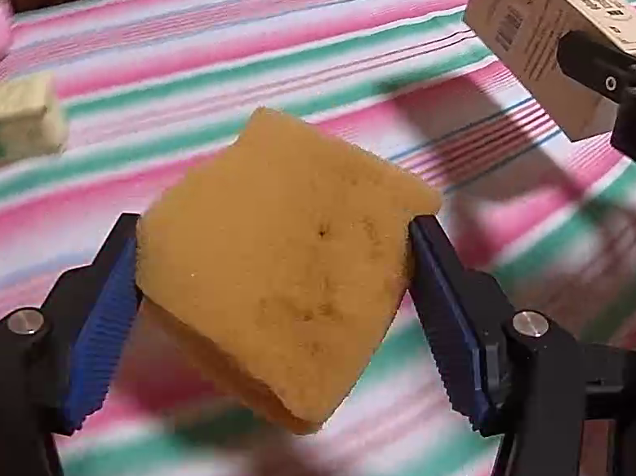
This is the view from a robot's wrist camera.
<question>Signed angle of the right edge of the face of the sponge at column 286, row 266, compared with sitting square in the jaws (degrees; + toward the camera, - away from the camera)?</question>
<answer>-4</answer>
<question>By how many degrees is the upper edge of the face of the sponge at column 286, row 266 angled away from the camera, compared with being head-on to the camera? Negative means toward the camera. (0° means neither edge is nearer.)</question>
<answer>24</answer>
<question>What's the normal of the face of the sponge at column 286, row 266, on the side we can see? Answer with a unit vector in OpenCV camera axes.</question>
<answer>x=0.15, y=-0.45, z=-0.88</answer>
